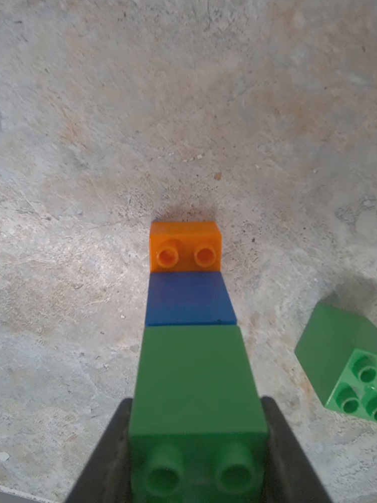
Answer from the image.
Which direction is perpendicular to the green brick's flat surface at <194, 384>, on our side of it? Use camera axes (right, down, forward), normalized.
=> [0.04, -0.92, -0.39]
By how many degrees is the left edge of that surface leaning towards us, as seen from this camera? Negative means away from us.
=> 4
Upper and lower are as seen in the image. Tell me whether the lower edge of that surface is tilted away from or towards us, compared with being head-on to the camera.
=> towards
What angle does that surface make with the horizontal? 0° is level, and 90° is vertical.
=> 89°
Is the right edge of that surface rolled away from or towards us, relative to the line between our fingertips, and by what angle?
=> 2° away
